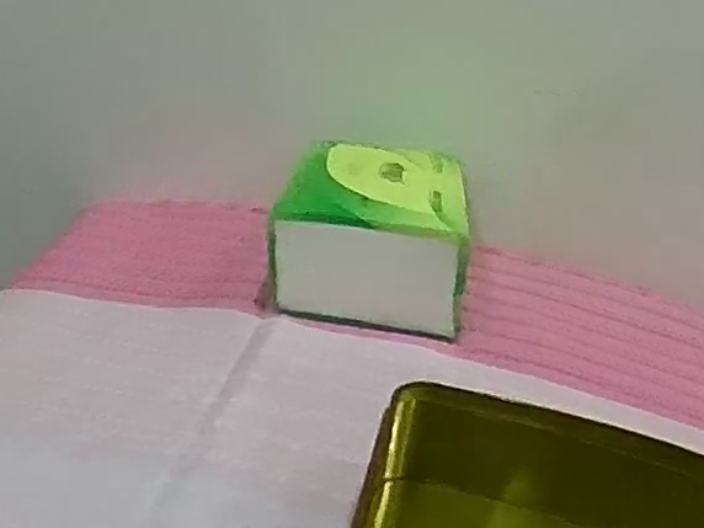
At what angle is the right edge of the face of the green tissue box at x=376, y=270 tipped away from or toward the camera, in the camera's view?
5 deg toward
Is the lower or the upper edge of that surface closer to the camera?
upper
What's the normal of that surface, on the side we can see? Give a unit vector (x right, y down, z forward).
x=-0.11, y=0.40, z=-0.91
